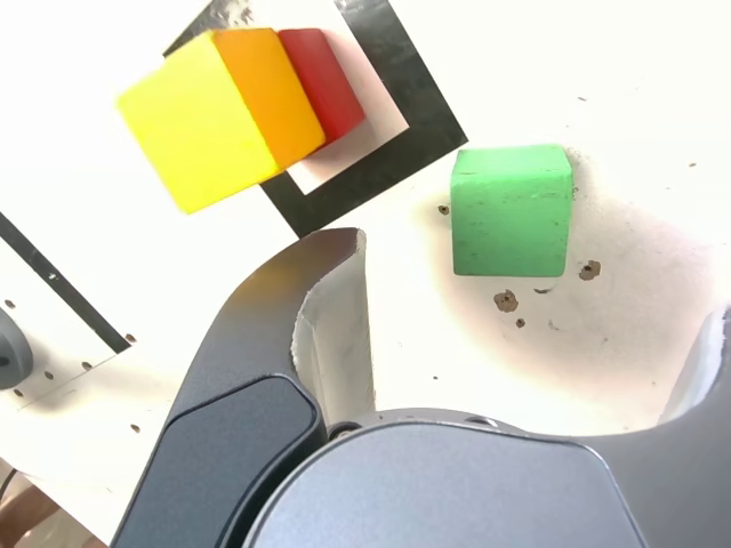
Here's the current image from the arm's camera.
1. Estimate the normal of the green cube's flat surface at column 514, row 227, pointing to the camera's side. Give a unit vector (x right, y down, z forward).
(-0.27, 0.47, -0.84)
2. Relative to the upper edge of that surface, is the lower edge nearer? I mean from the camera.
no
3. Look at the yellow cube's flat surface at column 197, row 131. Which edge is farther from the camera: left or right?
the left edge
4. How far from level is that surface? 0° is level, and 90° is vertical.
0°
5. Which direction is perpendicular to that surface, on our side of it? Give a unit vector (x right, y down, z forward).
(-0.26, 0.48, -0.84)
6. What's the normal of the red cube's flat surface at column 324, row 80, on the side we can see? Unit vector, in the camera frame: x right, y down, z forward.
(0.84, -0.32, -0.43)
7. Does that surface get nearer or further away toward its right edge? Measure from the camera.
further away
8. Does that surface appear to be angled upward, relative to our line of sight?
yes
